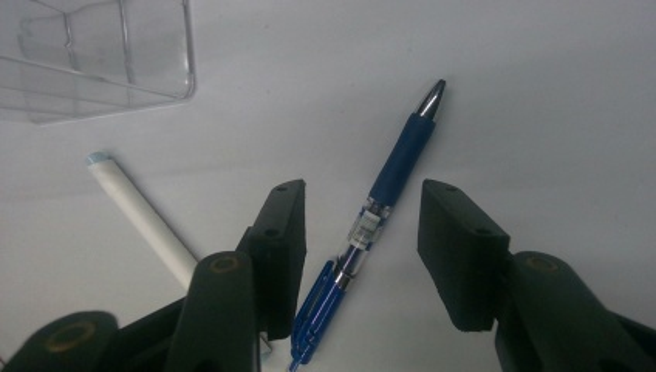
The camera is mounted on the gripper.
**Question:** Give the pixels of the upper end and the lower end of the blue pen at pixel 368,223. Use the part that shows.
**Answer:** 445,82 and 287,369

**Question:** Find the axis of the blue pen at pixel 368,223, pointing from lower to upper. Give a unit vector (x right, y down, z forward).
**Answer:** (0.43, -0.87, -0.23)

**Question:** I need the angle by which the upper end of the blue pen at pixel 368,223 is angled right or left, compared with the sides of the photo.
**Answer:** Right by 29 deg

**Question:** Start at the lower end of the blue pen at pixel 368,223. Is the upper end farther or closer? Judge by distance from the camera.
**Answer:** Closer

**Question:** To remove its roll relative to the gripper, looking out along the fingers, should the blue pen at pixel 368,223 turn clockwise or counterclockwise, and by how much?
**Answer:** Turn it counterclockwise by 25 deg

